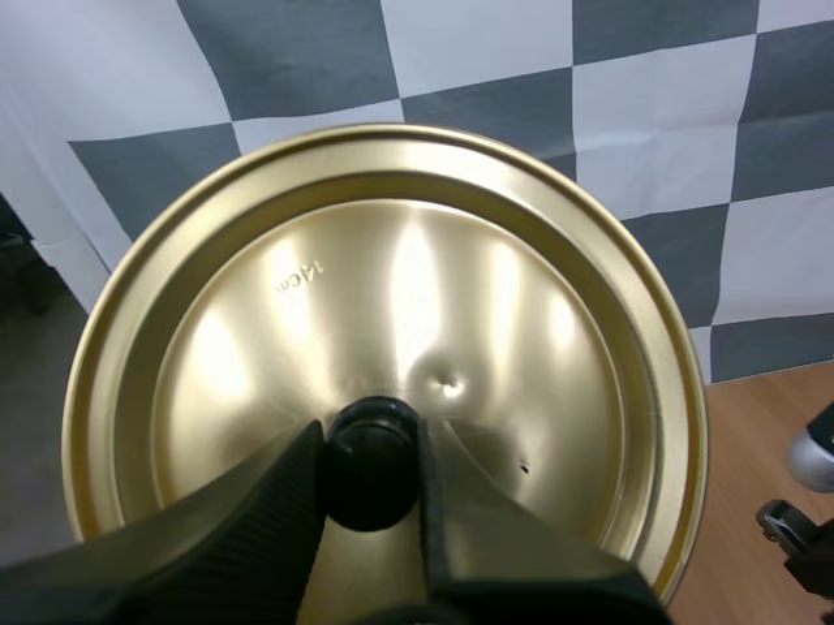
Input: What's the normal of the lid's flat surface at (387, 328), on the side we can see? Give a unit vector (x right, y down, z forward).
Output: (-0.02, -0.06, -1.00)
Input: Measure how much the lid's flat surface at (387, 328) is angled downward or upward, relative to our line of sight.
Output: up by 2°
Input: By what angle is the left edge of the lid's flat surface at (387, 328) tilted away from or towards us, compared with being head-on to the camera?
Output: away by 5°
